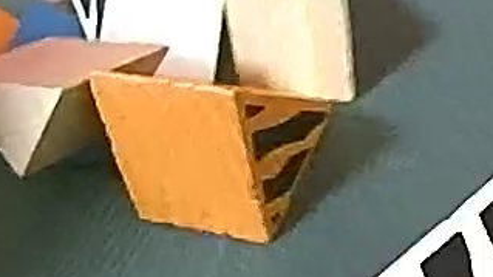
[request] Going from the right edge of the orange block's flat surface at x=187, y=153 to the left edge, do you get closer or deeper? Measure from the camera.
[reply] deeper
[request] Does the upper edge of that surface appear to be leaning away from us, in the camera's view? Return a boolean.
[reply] false
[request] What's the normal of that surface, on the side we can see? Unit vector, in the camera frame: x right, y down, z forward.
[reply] (-0.36, 0.68, -0.64)
